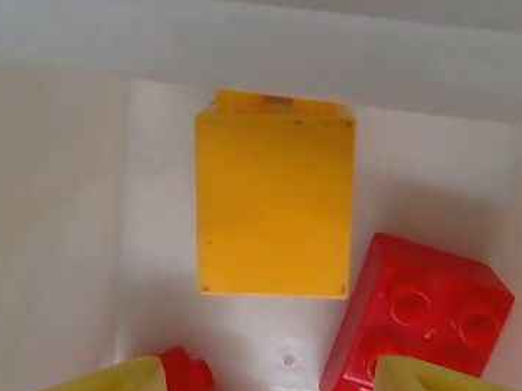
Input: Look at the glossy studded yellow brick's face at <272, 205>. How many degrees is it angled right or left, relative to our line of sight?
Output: 2 degrees left
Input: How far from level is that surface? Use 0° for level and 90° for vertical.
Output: 2 degrees
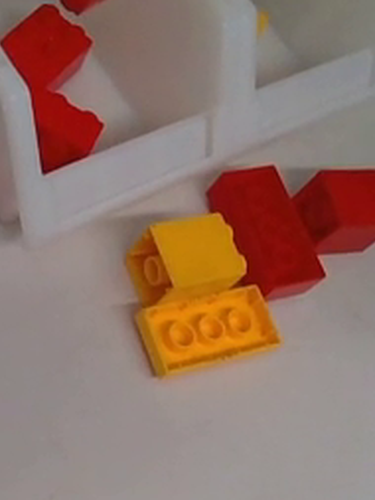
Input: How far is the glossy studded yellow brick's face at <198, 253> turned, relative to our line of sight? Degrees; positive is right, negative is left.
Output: 29
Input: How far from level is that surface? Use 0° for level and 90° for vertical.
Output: 2 degrees
